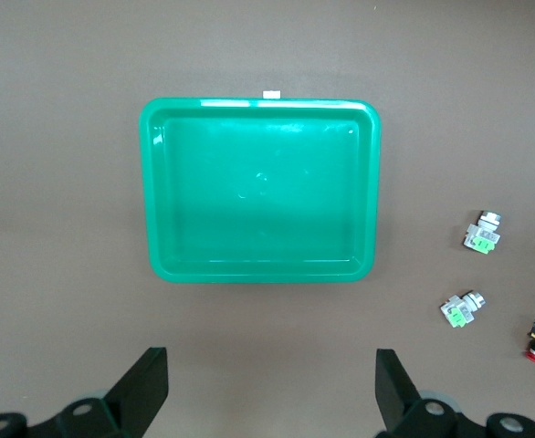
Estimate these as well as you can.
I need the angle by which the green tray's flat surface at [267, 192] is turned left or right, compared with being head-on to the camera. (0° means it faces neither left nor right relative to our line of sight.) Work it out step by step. Normal (right, down, forward): x=-0.03, y=0.19, z=-0.98
Result: 2 degrees left
